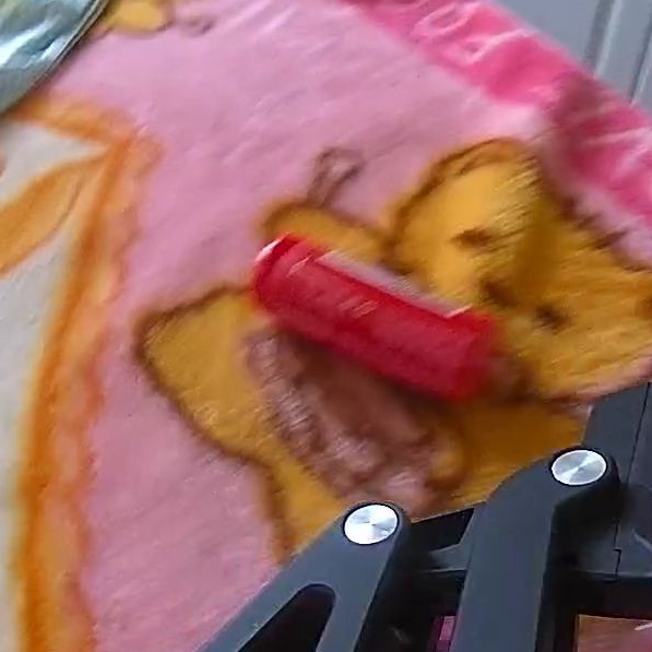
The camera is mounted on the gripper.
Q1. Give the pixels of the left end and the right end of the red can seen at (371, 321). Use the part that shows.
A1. (256, 260) and (490, 377)

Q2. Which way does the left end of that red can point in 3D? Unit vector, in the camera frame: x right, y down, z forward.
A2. (-0.82, -0.40, 0.41)

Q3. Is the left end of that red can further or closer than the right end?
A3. Further.

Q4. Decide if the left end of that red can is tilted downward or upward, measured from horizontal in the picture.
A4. Upward.

